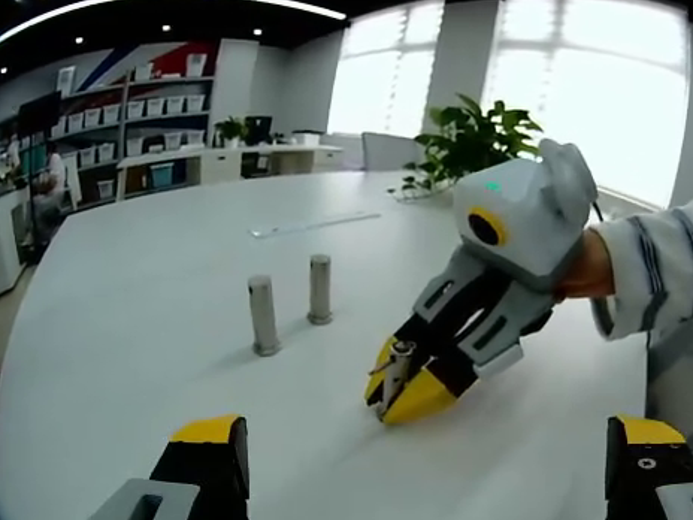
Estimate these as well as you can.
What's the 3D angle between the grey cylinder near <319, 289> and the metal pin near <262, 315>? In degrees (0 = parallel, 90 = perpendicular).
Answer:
1 degree
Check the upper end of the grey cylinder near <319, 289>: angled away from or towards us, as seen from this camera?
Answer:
towards
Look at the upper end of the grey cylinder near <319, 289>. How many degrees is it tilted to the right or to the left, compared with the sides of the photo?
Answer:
1 degree right
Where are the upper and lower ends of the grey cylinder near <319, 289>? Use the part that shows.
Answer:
<320, 254> and <319, 324>
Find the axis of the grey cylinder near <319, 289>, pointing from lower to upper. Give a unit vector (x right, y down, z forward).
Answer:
x=0.07, y=-0.92, z=-0.39
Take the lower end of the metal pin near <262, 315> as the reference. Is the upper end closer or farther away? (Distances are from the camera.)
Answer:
closer
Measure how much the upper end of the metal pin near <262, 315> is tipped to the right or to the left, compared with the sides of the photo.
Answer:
6 degrees left
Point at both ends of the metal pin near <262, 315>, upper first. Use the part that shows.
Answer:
<259, 275> and <268, 356>
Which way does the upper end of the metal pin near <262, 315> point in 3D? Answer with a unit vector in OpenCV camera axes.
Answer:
x=0.06, y=-0.93, z=-0.37
